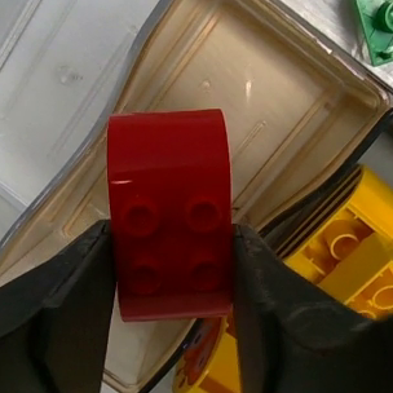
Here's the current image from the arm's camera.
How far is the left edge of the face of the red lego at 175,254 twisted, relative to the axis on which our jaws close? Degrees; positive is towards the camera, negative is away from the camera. 2
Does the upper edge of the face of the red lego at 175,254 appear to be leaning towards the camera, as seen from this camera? Yes.
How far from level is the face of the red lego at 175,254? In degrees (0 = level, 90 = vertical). 9 deg.
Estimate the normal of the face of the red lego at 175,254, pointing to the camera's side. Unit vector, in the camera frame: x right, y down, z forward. (0.03, 0.30, -0.95)
